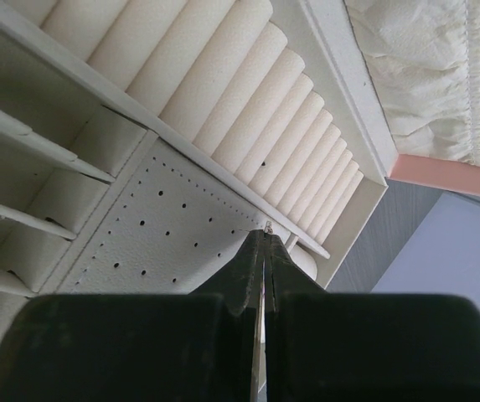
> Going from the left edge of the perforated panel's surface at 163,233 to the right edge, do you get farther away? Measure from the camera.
yes
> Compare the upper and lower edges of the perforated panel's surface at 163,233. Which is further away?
the lower edge
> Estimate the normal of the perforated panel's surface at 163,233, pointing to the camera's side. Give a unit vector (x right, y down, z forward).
[0.68, 0.36, -0.64]
